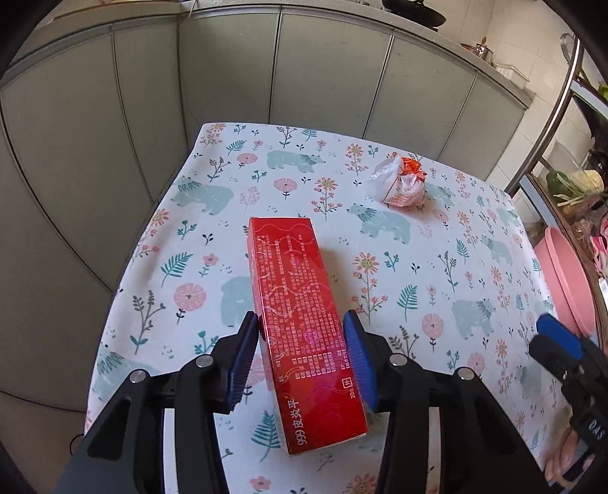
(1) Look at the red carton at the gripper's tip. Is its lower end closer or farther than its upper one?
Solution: Closer
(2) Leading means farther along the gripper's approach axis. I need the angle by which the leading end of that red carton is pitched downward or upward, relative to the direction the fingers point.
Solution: Up by 41°
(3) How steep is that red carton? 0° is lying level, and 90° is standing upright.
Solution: 2°
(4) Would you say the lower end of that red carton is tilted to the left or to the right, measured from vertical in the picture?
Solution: Right
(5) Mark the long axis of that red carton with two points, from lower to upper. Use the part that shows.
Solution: x=326, y=448 and x=278, y=212
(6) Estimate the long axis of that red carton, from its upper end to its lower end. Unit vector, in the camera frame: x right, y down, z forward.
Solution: x=0.20, y=0.79, z=-0.59
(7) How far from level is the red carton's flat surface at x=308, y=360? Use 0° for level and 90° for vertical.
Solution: 4°
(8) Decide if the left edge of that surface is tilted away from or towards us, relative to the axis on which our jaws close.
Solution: Towards
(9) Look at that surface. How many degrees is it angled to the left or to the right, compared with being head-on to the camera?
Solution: Right by 13°
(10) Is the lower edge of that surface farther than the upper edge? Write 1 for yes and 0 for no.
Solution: 0
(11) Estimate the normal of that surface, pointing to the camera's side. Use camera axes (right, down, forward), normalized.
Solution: x=0.20, y=-0.63, z=-0.75
